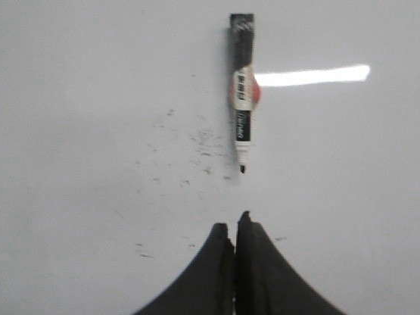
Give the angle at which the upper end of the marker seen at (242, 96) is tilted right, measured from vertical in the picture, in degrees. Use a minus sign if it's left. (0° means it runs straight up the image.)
0
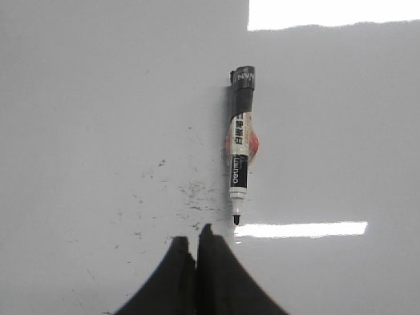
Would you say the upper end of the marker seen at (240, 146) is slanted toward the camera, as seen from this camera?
no
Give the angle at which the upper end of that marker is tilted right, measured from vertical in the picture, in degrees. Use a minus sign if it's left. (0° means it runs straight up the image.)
3
